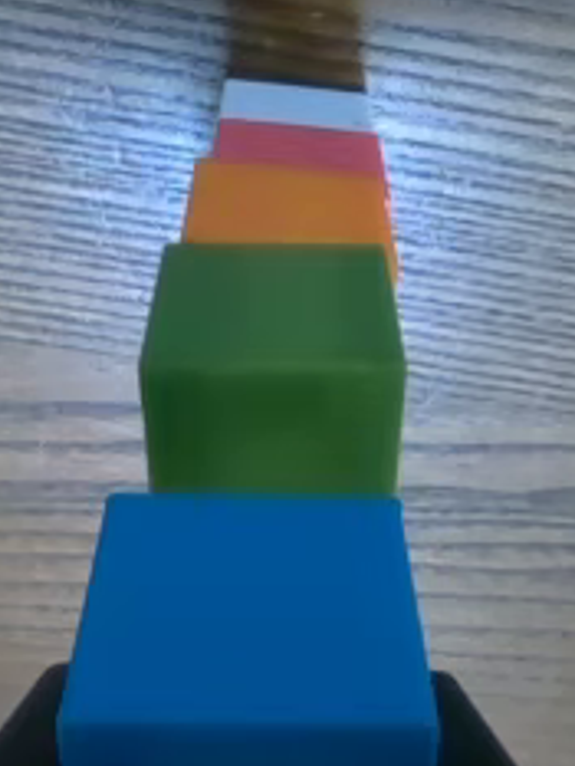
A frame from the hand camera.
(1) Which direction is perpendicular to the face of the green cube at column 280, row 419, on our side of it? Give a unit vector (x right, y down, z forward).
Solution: [-0.06, 0.36, -0.93]
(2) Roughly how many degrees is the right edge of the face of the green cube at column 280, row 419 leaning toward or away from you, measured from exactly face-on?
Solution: 4° toward.
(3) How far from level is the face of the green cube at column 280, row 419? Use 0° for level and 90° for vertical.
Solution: 11°.
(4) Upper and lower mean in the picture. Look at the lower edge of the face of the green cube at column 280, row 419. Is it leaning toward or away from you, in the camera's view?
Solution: Away.
